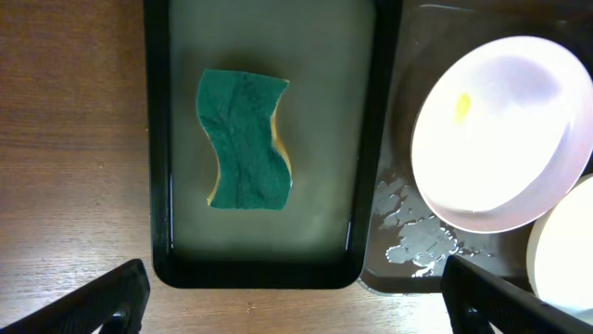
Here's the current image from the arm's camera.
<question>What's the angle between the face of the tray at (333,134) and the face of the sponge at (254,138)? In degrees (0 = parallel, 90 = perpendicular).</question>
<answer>2 degrees</answer>
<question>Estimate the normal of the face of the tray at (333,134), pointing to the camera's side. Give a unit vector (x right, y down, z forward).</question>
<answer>[0.11, 0.22, -0.97]</answer>
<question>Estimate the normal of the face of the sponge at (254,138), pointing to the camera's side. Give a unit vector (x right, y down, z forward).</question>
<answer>[0.10, 0.25, -0.96]</answer>
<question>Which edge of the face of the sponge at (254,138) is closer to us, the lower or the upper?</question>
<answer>upper</answer>
